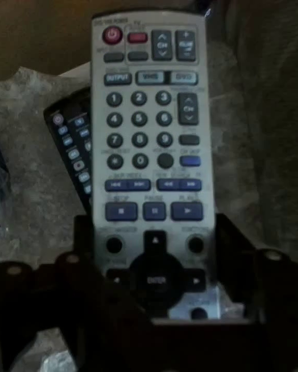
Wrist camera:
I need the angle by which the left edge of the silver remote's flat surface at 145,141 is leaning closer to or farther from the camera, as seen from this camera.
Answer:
5 degrees closer to the camera
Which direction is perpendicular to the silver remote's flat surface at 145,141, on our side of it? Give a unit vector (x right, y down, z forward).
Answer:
x=0.10, y=-0.07, z=-0.99
